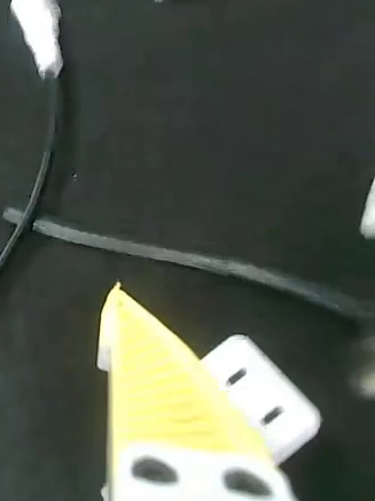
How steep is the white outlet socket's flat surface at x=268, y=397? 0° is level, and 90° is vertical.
4°.
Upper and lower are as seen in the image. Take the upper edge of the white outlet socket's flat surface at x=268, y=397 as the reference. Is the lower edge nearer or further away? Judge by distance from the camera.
Nearer.
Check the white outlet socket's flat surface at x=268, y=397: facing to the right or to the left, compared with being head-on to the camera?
Right.
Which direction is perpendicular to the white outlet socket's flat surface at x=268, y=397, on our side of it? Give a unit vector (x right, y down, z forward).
[0.10, -0.48, -0.87]
